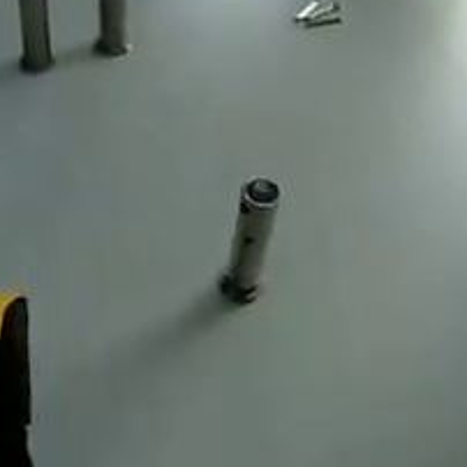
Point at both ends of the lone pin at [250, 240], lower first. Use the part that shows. [236, 302] and [264, 178]
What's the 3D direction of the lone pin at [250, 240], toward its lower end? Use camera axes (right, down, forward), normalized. x=-0.12, y=0.61, z=0.78
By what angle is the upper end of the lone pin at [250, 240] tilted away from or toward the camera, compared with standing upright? 1° away.
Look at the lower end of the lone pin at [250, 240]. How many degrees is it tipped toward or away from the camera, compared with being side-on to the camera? 53° away.
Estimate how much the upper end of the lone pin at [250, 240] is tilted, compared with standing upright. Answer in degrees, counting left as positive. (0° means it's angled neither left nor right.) 0
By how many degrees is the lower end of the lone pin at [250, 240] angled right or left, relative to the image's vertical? 13° left.
